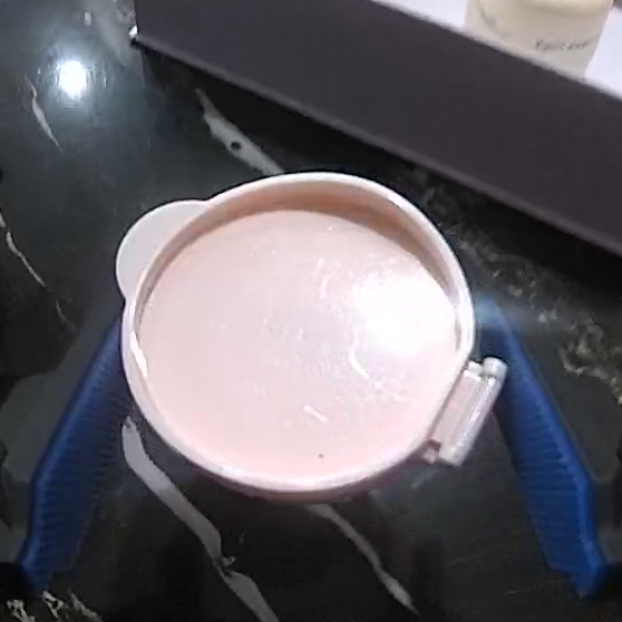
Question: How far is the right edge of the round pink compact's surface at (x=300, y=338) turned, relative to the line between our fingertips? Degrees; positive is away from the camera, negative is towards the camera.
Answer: -2

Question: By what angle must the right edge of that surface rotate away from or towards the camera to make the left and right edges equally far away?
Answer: Turn it 2° away from the camera

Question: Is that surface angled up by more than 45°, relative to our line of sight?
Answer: Nope

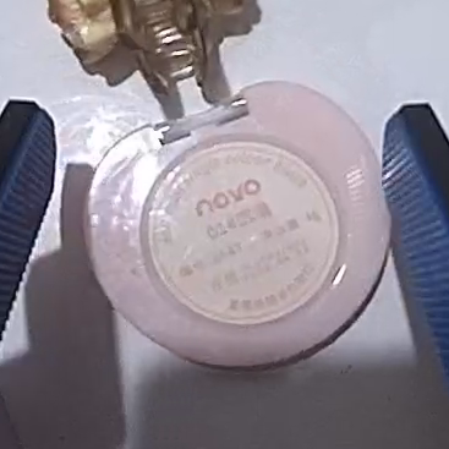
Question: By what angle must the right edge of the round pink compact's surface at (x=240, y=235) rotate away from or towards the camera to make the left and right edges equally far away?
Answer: Turn it 3° towards the camera

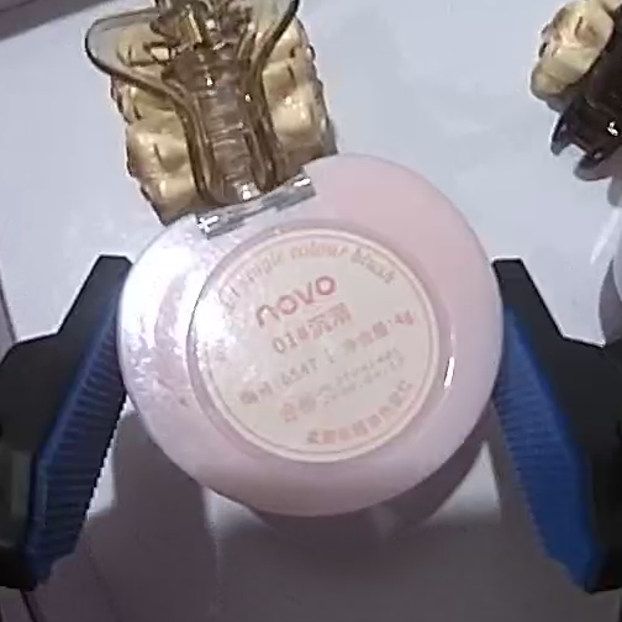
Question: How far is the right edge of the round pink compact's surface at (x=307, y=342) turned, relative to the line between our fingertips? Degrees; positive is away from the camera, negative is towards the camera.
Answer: 1

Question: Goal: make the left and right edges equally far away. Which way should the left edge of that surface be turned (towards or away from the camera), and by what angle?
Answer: Turn it 2° away from the camera

